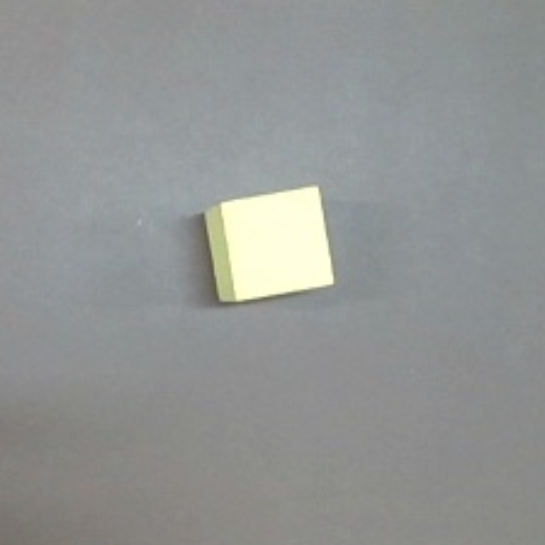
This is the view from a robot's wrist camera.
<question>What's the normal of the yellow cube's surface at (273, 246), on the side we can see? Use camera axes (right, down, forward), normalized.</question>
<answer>[0.18, -0.02, -0.98]</answer>
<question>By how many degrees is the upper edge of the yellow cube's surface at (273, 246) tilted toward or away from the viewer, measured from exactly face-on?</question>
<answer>3° away from the viewer</answer>
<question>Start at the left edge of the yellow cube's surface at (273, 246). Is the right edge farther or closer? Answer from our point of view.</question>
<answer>farther</answer>
